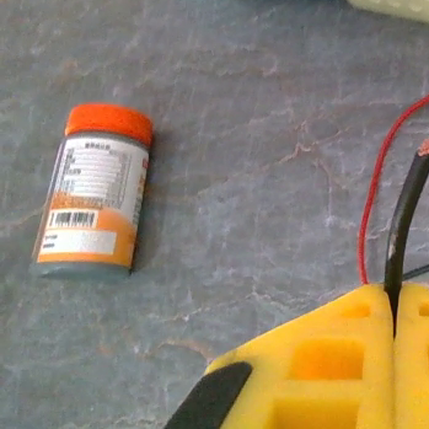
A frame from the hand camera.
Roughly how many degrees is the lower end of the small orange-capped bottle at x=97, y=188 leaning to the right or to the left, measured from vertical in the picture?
left by 12 deg

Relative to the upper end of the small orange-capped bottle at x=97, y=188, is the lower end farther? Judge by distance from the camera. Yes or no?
no

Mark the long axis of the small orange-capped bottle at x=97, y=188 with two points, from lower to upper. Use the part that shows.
x=79, y=277 and x=115, y=105

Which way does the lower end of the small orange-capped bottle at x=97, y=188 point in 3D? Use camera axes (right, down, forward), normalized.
[-0.07, 0.96, -0.26]

